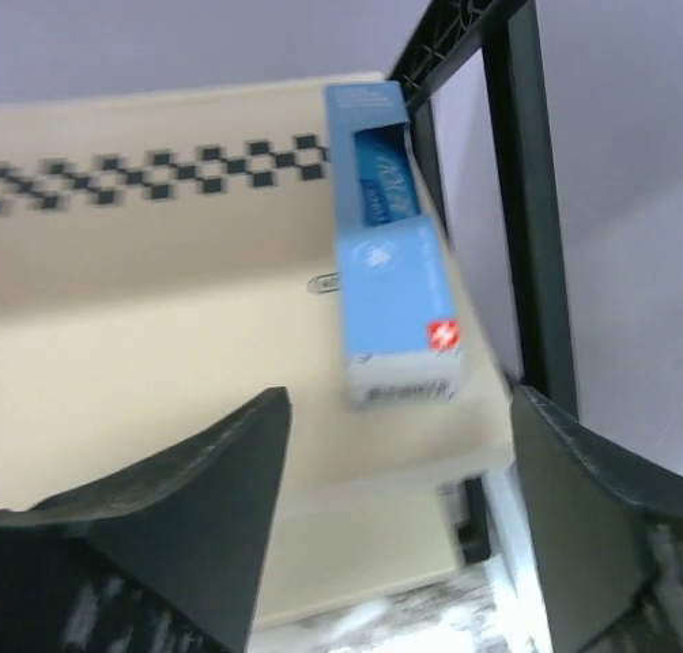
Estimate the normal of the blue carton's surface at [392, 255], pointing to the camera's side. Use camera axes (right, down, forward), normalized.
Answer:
[-0.12, -0.60, -0.79]
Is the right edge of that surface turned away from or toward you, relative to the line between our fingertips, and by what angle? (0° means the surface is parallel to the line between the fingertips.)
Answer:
0°
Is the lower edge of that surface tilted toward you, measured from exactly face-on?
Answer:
Yes
